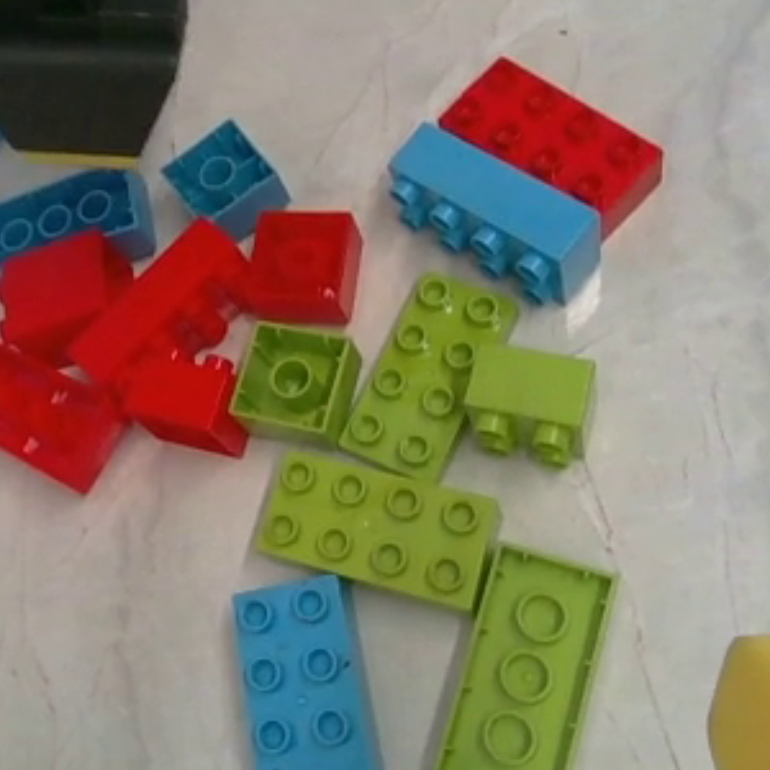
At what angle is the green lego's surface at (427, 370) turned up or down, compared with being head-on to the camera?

up by 21 degrees

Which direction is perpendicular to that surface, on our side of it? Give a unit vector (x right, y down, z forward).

[-0.13, -0.34, -0.93]

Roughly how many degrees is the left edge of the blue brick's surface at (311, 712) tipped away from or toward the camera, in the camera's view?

away from the camera by 13 degrees

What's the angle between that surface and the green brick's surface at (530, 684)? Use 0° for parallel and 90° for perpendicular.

2 degrees

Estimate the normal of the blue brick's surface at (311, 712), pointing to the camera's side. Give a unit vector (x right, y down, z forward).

[-0.16, -0.32, -0.93]

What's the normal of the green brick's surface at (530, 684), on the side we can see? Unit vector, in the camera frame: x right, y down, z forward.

[-0.18, -0.34, -0.92]

